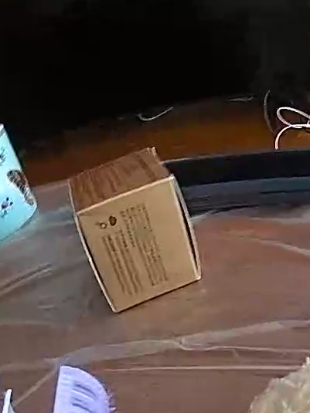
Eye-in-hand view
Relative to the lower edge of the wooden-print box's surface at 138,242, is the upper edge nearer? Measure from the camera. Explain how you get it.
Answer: Normal (right, down, forward): x=0.20, y=0.33, z=-0.92
Result: yes
